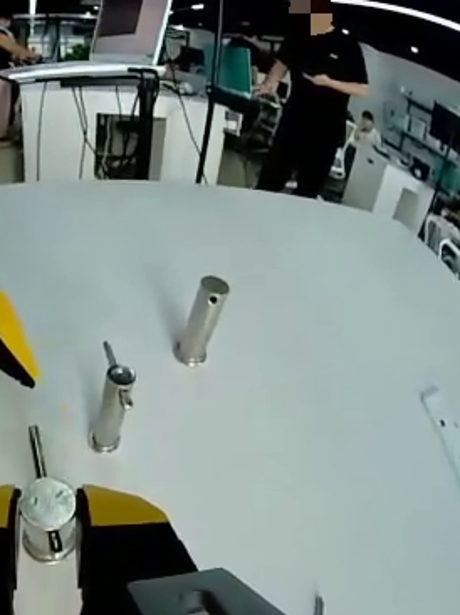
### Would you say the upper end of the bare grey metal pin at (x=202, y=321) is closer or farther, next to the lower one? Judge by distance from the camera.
closer

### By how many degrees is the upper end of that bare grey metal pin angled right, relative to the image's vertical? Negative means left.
21

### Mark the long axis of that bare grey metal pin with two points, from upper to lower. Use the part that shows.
(x=218, y=278) and (x=185, y=364)

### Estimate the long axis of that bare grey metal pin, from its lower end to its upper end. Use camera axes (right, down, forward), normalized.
[0.33, -0.76, -0.55]

